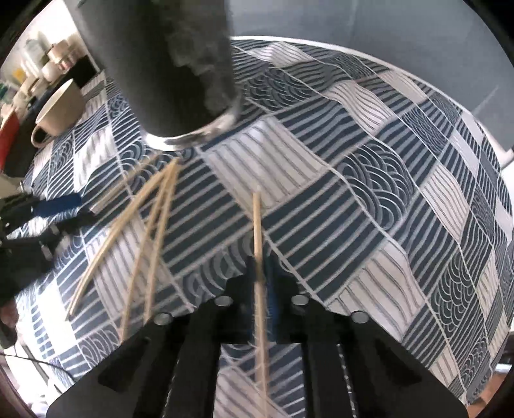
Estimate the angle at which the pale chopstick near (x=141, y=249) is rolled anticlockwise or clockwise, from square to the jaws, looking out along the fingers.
17 deg clockwise.

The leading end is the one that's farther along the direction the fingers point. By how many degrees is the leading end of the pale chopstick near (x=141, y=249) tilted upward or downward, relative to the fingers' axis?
58 deg up.

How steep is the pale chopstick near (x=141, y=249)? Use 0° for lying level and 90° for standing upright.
1 deg.

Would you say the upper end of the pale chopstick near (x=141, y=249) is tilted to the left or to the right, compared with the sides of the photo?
Right.

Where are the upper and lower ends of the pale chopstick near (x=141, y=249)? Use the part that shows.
(x=176, y=159) and (x=122, y=342)

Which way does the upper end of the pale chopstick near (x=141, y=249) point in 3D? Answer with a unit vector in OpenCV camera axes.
x=0.25, y=-0.91, z=0.32

